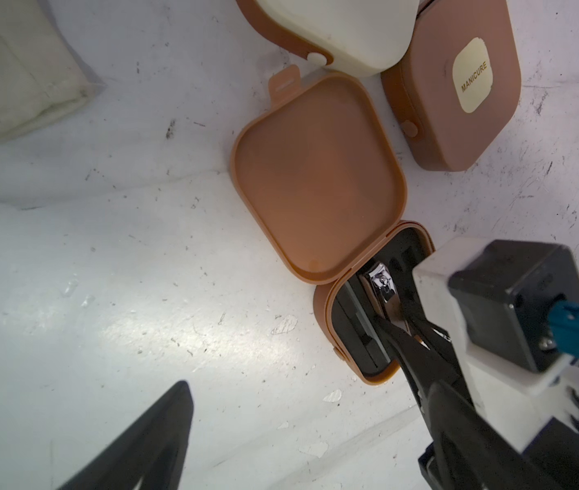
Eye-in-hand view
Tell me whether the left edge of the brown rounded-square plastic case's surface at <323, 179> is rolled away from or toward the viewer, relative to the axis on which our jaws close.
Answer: toward the viewer
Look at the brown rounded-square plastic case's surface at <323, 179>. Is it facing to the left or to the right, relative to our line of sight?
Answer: to the right
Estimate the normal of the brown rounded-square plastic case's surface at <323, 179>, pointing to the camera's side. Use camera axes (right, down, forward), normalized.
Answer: x=0.35, y=0.12, z=-0.93
